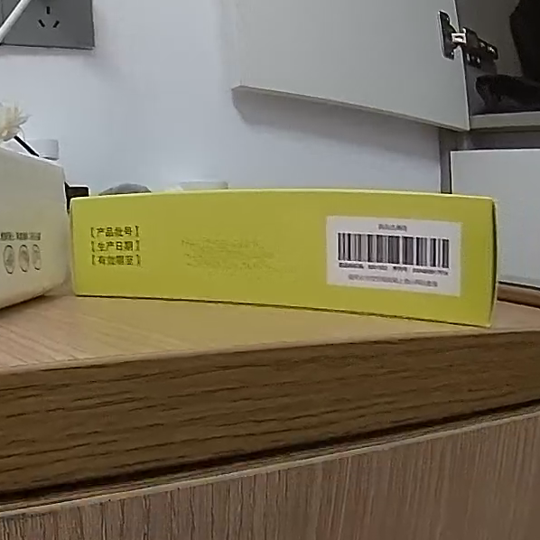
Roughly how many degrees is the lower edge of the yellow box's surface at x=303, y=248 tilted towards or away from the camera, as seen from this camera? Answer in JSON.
{"direction": "towards", "degrees": 2}

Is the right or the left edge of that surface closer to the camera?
right

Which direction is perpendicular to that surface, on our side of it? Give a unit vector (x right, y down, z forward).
x=-0.37, y=0.00, z=-0.93

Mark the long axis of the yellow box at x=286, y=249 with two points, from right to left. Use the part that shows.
x=496, y=266 and x=72, y=247

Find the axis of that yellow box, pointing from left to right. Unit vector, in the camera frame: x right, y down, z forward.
x=0.93, y=0.03, z=-0.38

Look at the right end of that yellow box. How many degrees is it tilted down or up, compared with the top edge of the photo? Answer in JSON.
{"direction": "down", "degrees": 3}

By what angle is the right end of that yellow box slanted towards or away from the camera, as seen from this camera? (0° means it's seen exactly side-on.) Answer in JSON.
{"direction": "towards", "degrees": 23}

